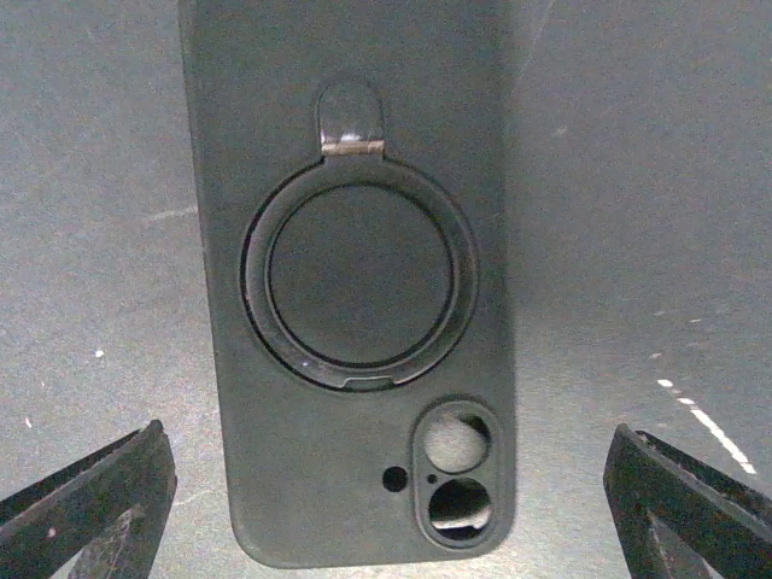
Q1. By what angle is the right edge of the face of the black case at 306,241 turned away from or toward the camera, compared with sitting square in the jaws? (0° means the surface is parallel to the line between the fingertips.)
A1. away from the camera by 2 deg

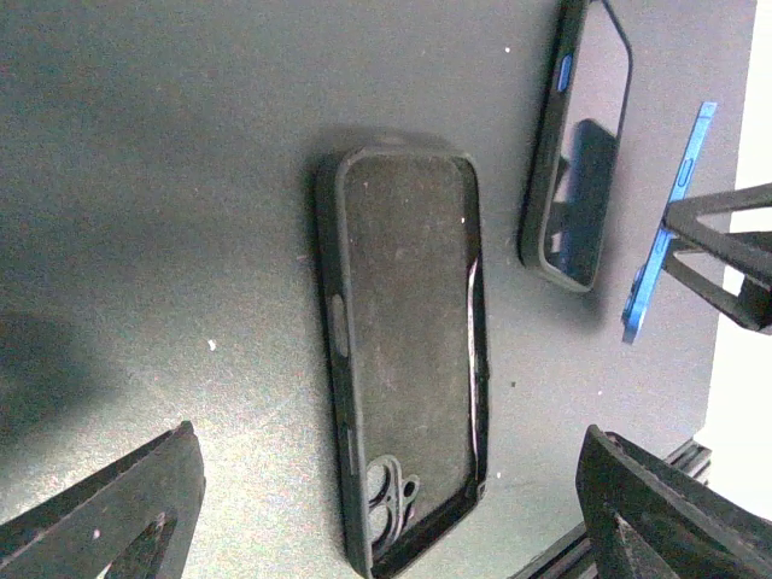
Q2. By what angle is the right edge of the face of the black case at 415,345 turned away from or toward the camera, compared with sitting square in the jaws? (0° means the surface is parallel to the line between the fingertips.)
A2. away from the camera by 46 deg

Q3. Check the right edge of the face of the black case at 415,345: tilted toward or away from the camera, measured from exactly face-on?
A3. away from the camera

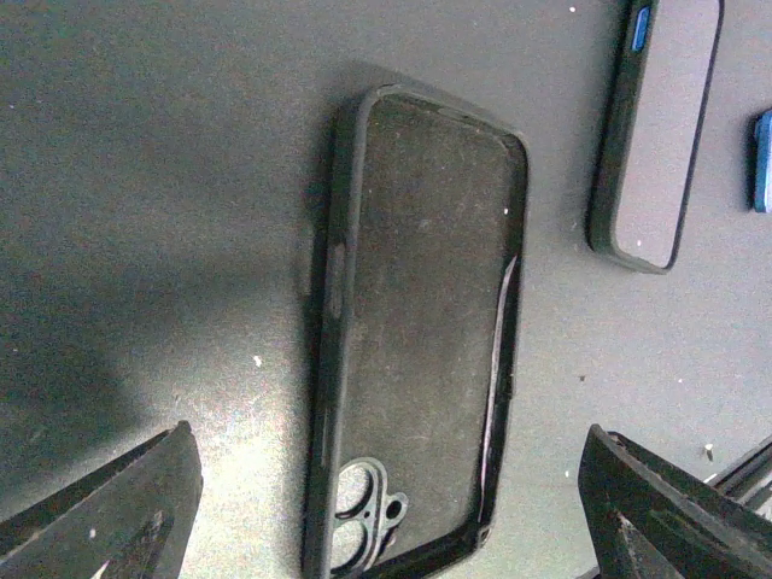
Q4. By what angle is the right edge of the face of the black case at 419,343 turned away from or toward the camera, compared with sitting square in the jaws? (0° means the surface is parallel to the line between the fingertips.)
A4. away from the camera by 39 deg

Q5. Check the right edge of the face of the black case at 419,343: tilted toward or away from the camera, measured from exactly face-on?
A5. away from the camera

